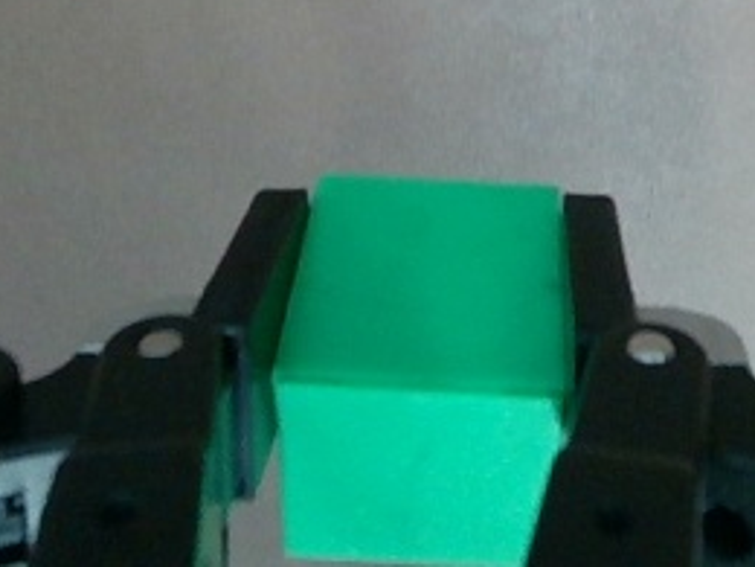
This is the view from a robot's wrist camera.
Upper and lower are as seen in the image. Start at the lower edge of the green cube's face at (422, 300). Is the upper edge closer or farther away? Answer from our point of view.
Farther away.

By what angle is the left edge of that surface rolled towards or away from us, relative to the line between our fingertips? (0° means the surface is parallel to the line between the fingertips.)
Towards us by 5°.

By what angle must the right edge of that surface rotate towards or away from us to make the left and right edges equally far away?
Turn it towards us by 3°.

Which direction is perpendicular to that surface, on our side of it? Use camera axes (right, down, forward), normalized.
(0.01, -0.71, -0.71)

